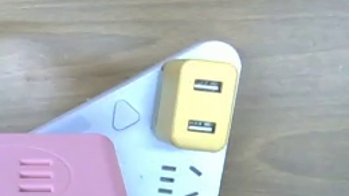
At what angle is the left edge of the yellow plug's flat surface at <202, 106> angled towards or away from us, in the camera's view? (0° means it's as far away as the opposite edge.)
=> towards us by 6°
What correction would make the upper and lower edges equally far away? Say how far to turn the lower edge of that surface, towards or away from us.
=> turn it towards us by 10°
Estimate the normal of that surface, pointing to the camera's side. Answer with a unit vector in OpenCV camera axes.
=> [0.05, 0.15, -0.99]
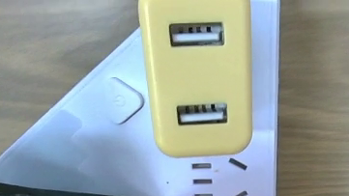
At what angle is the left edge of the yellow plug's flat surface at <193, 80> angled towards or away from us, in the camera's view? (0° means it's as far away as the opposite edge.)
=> away from us by 6°
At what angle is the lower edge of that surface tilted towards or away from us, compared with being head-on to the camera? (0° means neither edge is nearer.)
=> away from us by 7°
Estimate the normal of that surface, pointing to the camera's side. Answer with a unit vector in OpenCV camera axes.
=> [-0.14, 0.16, -0.98]
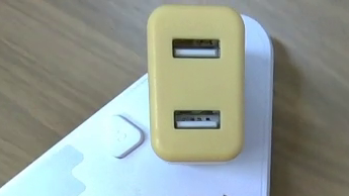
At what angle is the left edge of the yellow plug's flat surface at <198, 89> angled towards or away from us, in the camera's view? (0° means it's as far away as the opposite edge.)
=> away from us by 4°
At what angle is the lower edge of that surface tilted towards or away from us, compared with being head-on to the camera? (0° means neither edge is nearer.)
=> towards us by 7°
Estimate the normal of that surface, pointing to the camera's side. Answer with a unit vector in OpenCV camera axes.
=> [-0.13, -0.10, -0.99]
